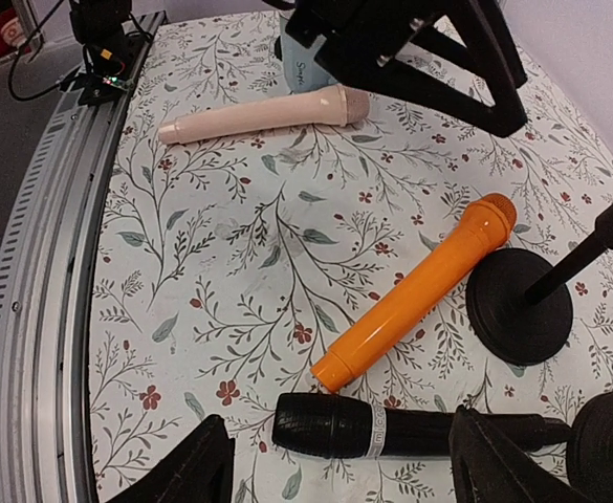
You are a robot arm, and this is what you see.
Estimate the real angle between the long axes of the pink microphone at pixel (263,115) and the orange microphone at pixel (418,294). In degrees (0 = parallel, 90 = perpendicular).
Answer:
31°
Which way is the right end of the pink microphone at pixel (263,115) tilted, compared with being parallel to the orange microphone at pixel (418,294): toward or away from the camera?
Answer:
Toward
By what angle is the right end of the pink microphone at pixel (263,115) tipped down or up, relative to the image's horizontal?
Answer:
Up by 10°
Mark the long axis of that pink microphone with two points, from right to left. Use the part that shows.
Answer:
(369,101) and (158,137)
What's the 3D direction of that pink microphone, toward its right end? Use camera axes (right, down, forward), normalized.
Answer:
(0.99, -0.17, 0.02)
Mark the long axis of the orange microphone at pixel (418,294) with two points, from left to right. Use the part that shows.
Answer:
(321,383) and (509,200)
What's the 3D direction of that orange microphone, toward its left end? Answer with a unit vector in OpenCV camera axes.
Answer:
(-0.76, 0.59, -0.27)
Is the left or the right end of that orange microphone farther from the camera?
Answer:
Right
